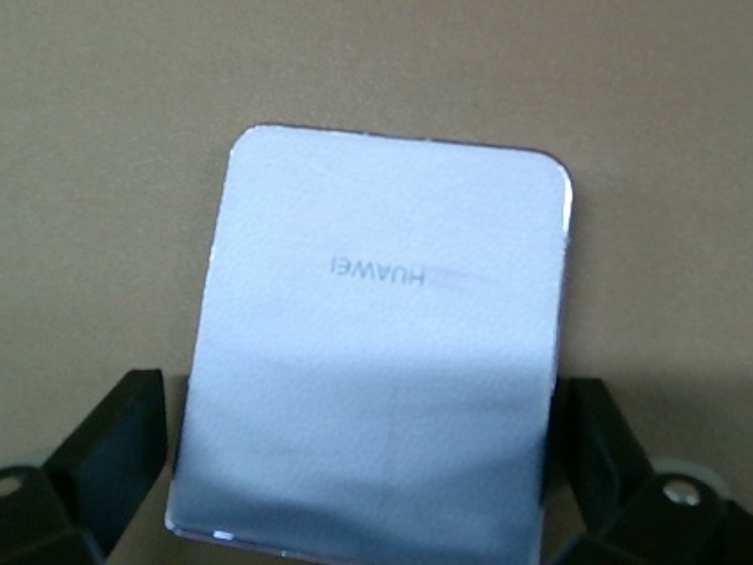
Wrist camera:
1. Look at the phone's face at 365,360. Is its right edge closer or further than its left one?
Closer.
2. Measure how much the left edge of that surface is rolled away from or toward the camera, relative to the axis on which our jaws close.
7° away.
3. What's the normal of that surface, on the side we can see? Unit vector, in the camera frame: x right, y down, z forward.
x=-0.18, y=-0.01, z=-0.98
